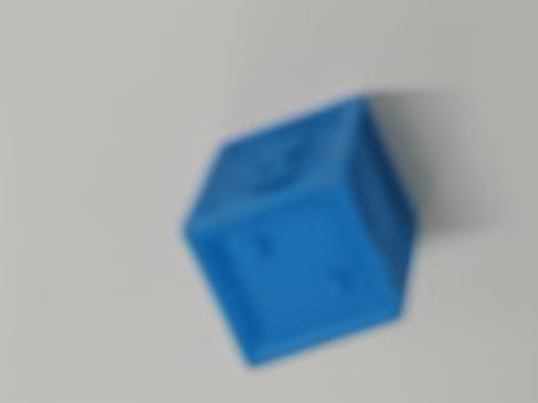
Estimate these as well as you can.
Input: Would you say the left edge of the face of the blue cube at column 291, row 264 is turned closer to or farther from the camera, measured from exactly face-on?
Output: Farther from the camera
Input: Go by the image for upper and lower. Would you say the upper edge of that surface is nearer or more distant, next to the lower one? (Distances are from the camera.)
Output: Nearer
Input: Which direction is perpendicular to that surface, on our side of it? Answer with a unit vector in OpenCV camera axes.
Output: x=-0.20, y=0.55, z=-0.81
